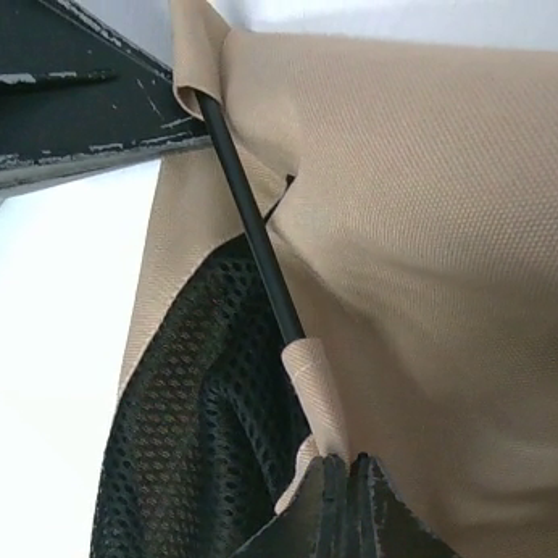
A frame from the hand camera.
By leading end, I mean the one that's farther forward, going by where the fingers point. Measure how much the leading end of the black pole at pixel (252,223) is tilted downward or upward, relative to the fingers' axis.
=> up by 15°
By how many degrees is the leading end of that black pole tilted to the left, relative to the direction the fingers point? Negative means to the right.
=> 21
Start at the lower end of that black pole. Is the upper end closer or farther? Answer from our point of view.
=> farther
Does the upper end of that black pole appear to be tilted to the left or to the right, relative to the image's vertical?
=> left
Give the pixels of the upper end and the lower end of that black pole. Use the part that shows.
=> (204,91) and (295,340)
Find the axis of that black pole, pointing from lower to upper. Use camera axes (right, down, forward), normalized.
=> (-0.28, -0.77, 0.58)
